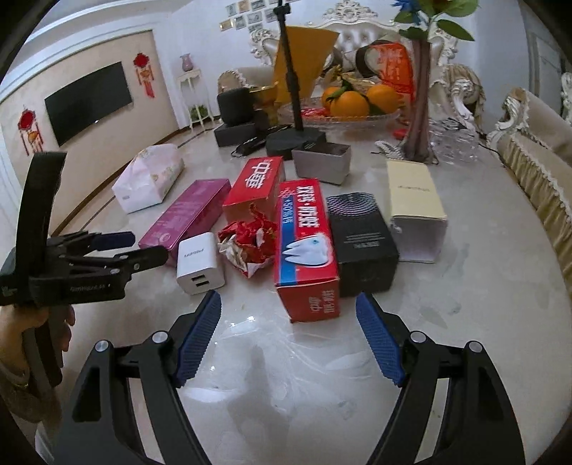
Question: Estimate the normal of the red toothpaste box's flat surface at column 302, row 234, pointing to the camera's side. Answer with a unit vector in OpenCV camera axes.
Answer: [-0.15, -0.73, -0.67]

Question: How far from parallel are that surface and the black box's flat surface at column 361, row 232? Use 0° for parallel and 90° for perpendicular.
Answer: 1°

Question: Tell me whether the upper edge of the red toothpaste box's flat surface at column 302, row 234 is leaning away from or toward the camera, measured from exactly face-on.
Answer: Away

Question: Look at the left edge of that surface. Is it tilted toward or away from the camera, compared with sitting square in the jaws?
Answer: Away

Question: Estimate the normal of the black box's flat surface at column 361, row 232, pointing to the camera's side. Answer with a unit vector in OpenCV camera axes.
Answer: [-0.14, -0.73, -0.67]

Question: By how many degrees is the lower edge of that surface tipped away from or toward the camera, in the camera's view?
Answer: 47° toward

